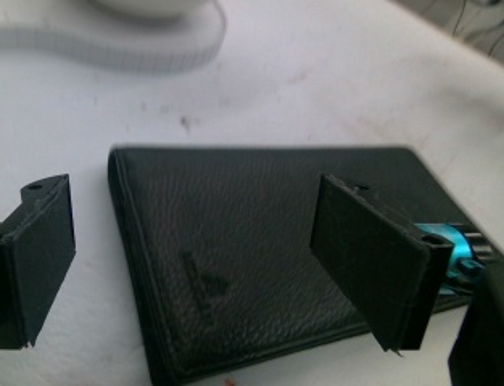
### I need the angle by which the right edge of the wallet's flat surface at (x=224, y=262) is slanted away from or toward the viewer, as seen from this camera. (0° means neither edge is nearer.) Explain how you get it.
Normal (right, down, forward): x=0.45, y=-0.57, z=-0.69
Result: 27° away from the viewer.

